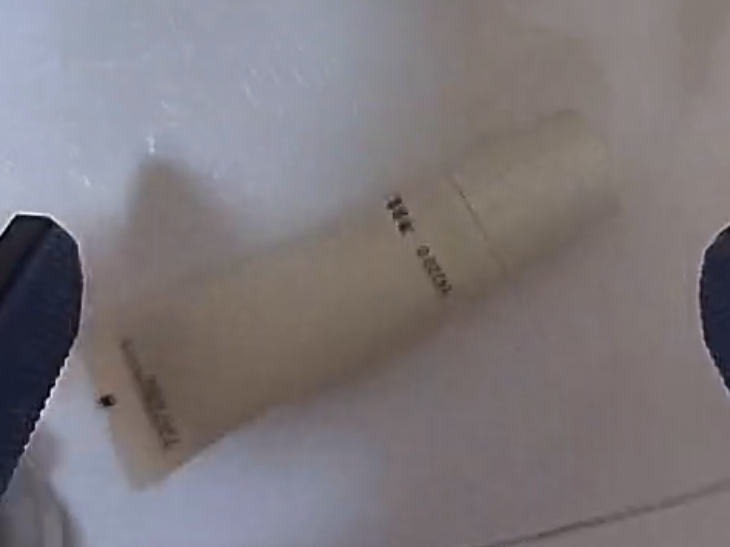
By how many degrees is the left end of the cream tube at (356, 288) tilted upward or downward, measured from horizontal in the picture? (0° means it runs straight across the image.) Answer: downward by 27°
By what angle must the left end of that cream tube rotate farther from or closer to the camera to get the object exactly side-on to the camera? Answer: turn it closer to the camera by 5°
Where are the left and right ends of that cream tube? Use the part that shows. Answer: (96, 410) and (609, 150)
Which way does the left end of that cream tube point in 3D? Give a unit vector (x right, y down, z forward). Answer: (-0.88, 0.46, 0.06)
